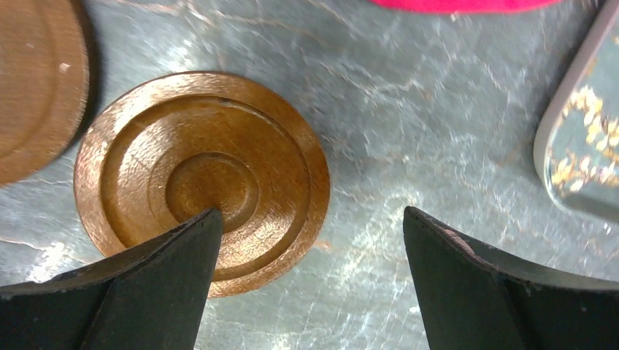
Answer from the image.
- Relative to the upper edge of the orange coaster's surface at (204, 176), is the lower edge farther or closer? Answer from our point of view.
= Farther
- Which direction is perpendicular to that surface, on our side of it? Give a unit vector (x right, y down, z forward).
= x=0.20, y=0.32, z=-0.93
